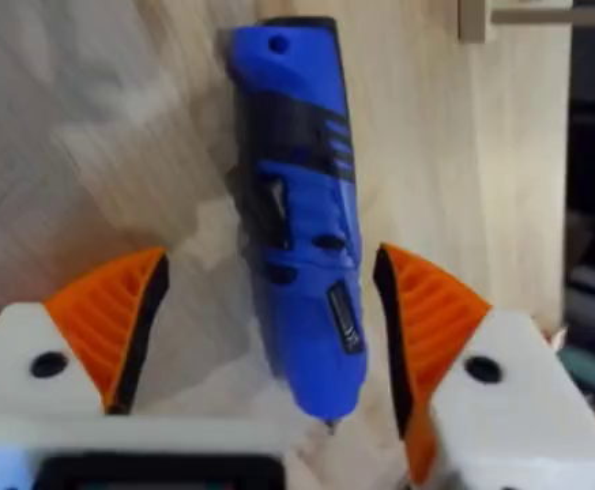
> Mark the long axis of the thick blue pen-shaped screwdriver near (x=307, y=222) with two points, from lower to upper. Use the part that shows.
(x=329, y=424) and (x=284, y=17)
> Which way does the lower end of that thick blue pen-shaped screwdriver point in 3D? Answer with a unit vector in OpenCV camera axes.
(0.11, 0.88, 0.46)
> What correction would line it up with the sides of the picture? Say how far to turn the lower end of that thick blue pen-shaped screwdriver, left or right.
Turn it left by 6°.
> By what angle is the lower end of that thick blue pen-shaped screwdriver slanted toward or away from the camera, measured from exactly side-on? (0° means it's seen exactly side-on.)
Away from the camera by 29°.
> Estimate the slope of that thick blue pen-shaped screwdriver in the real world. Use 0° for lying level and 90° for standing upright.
5°.
